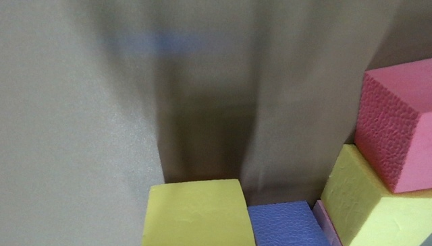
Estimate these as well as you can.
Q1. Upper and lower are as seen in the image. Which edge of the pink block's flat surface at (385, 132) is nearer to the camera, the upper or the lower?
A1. Upper.

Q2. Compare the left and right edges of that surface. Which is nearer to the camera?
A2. Right.

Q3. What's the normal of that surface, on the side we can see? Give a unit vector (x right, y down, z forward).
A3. [-0.98, 0.18, 0.06]

